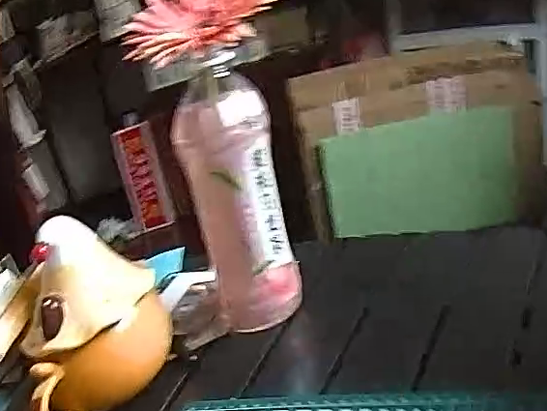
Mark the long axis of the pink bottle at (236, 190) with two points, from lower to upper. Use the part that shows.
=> (273, 325) and (207, 56)
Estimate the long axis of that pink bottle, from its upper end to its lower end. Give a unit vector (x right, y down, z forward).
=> [0.27, 0.92, 0.27]
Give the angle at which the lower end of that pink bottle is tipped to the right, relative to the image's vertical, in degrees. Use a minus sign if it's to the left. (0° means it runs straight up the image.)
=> 14
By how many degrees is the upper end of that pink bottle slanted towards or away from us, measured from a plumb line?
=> Away by 2 degrees.
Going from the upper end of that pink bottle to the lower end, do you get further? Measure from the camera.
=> Yes.
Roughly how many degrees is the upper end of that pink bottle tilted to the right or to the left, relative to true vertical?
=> Left by 1 degree.
